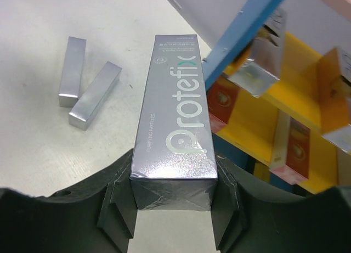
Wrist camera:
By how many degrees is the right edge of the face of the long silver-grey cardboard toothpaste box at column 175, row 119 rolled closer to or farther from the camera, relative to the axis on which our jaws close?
Closer by 2°
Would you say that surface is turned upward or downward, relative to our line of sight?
Up
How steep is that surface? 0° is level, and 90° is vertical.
28°
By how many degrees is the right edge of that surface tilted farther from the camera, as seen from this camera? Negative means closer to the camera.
-2
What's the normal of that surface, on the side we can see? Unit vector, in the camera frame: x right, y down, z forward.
(-0.03, -0.68, -0.73)
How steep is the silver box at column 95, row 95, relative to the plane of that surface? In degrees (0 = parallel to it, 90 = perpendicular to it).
9°
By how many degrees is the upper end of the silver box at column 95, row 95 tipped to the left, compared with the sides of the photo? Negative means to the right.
-34
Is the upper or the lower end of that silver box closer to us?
Lower
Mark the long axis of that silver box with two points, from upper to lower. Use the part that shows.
column 116, row 64 and column 74, row 126
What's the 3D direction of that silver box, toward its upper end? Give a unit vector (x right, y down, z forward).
(0.29, -0.80, 0.52)
